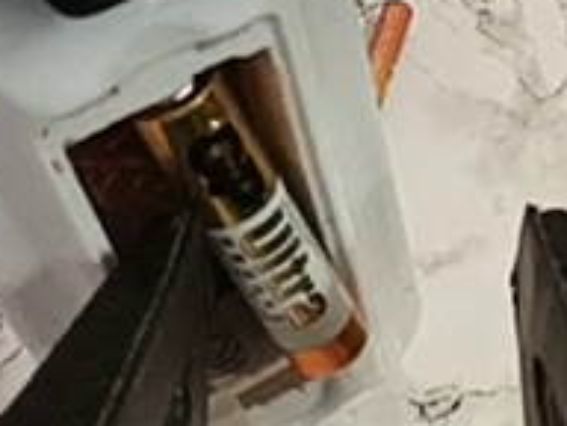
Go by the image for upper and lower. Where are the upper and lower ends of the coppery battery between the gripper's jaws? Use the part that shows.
[181, 89] and [340, 369]
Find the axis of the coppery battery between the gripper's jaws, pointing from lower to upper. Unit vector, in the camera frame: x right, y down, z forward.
[-0.33, -0.65, -0.68]
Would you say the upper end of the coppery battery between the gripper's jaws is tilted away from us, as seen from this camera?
No
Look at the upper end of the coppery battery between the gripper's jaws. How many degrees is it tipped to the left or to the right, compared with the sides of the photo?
Left by 29°
